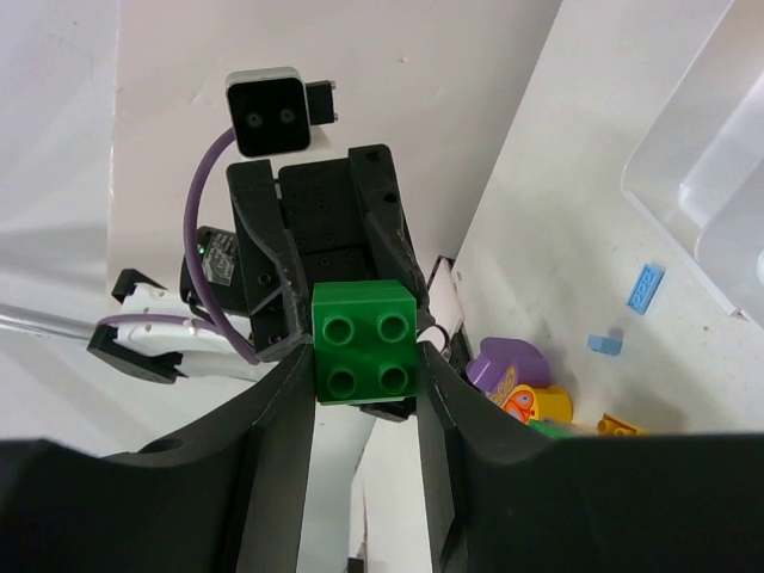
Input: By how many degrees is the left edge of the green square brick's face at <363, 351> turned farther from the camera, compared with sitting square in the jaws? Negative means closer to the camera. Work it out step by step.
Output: Normal (right, down, forward): x=0.09, y=0.07, z=-0.99
Line between the fingertips: x=1.00, y=-0.01, z=-0.01
Result: -6
